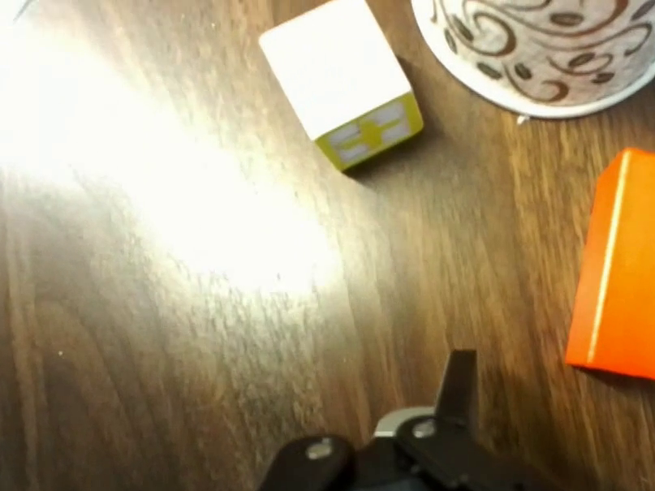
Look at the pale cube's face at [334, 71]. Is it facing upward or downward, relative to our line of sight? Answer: up
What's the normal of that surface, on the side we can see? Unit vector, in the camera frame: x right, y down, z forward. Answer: x=-0.21, y=-0.11, z=-0.97
